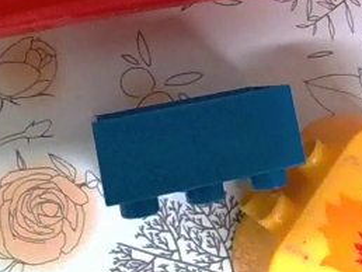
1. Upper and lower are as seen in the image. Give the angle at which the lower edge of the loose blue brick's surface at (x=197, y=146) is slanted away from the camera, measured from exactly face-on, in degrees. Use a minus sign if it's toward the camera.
4
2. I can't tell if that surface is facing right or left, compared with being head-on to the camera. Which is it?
Right.
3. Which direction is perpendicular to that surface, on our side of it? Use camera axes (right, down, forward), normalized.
[0.15, 0.05, -0.99]
